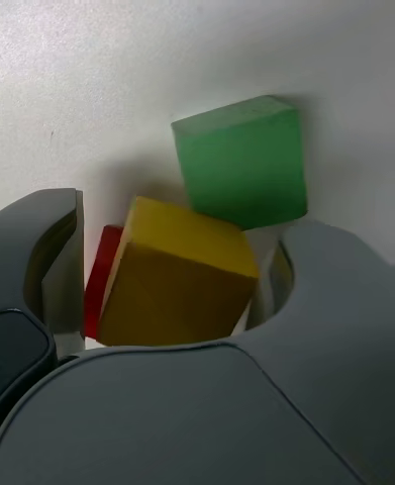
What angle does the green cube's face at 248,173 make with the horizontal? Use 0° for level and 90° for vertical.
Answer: 2°
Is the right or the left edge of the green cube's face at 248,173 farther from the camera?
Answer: Right
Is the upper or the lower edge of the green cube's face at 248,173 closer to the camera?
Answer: Upper
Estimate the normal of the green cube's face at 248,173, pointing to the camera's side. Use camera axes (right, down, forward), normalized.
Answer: x=0.10, y=0.42, z=-0.90
